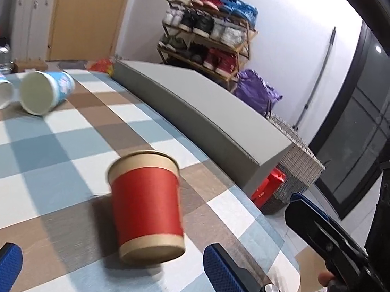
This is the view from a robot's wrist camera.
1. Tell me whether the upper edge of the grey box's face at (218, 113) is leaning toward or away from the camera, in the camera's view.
away
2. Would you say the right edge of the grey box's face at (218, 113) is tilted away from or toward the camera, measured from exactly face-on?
away
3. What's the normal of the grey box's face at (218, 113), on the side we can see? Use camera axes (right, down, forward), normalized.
[0.44, -0.78, -0.45]
